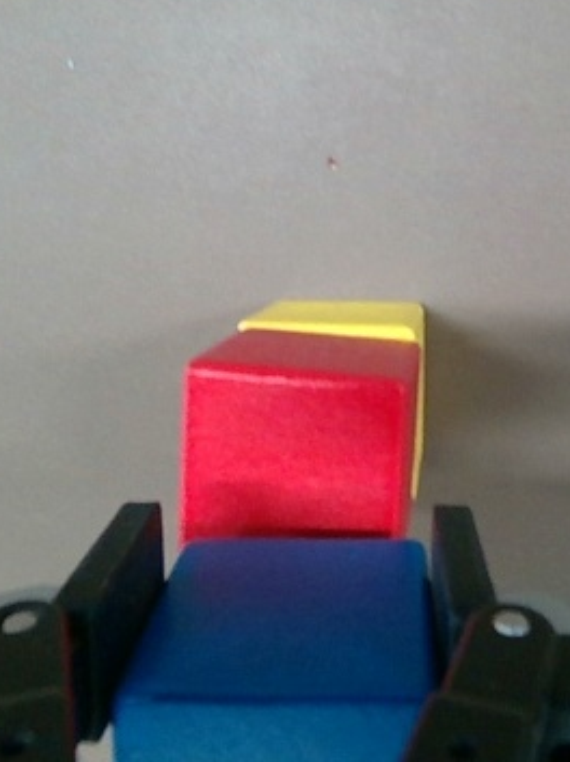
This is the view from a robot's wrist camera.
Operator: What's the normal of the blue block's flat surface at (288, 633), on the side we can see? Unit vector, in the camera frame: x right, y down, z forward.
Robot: [-0.03, -0.96, -0.29]
